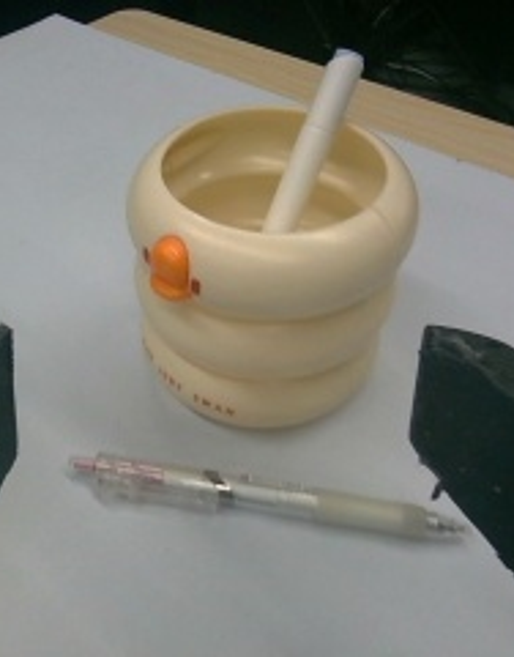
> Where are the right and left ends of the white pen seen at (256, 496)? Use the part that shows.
(466, 526) and (70, 468)
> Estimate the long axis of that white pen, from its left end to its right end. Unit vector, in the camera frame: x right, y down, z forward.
(0.99, 0.09, -0.06)
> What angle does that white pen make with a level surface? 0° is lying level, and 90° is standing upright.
3°
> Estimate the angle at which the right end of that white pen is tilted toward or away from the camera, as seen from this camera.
Toward by 2°
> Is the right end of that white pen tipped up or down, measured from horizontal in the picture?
Down
